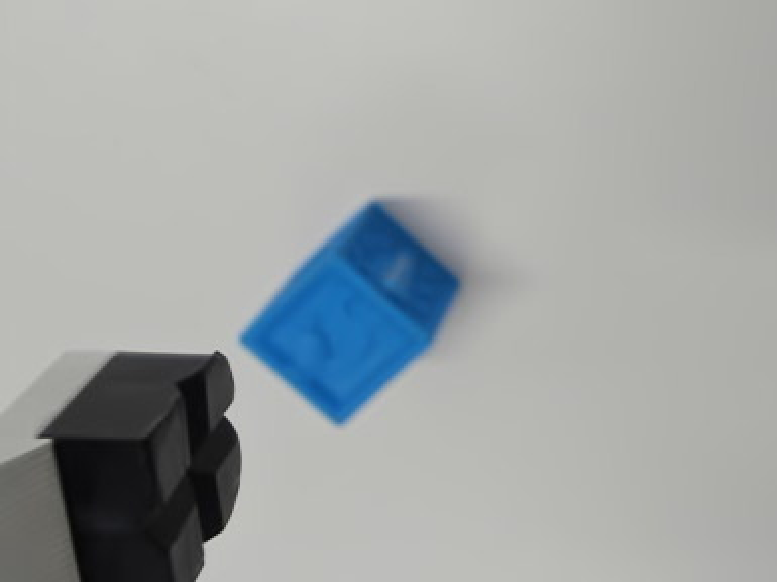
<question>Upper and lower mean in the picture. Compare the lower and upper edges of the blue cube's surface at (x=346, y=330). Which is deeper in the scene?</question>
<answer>The lower edge</answer>
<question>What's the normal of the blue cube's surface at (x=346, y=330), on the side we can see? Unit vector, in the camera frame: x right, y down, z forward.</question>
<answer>x=-0.28, y=0.41, z=-0.87</answer>
